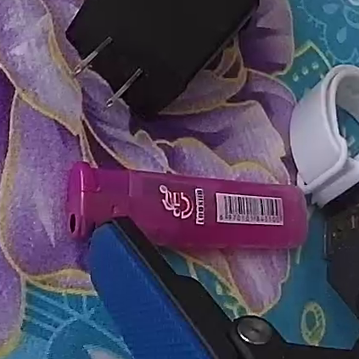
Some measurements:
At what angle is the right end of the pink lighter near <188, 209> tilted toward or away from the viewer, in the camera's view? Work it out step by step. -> Ends: right <307, 226>; left <67, 188>
Axis, left to right (right, down, forward): (0.87, 0.17, 0.47)
Result: Away from the viewer by 32 deg.
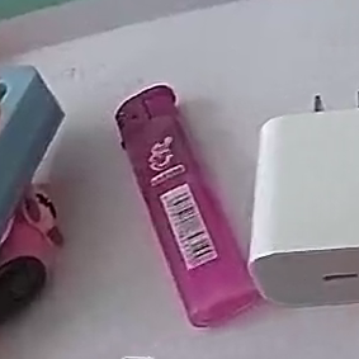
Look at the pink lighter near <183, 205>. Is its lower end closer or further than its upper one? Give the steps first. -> Ends: lower <227, 319>; upper <141, 90>
Axis, upper to lower (right, down, forward): (0.28, 0.73, -0.63)
Result: Closer.
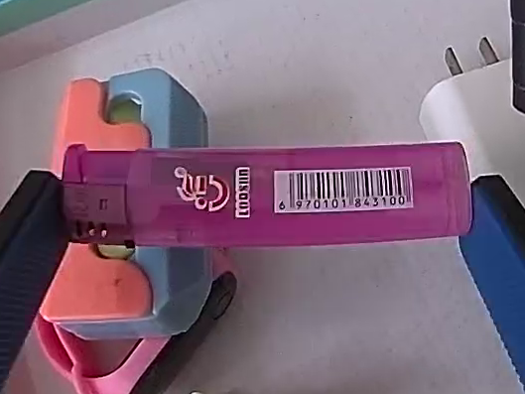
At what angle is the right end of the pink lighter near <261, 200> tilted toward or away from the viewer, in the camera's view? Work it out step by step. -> Ends: right <471, 186>; left <51, 198>
Axis, left to right (right, down, forward): (1.00, -0.03, 0.03)
Result: Away from the viewer by 2 deg.
